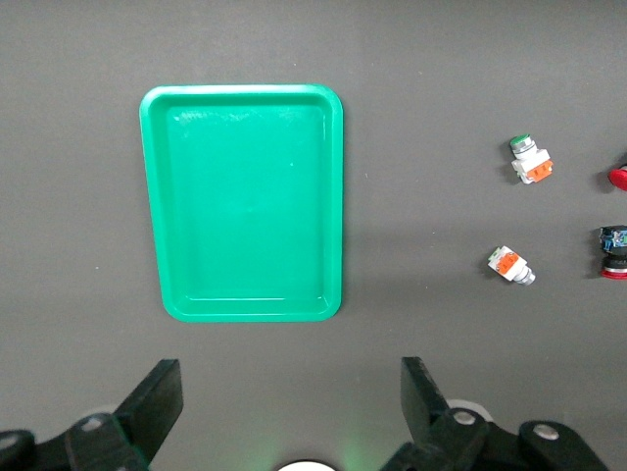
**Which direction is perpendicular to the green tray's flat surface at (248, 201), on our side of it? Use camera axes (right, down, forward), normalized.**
x=0.00, y=0.25, z=-0.97

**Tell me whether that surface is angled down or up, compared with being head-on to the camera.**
down

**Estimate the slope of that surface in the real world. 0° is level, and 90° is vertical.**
0 degrees

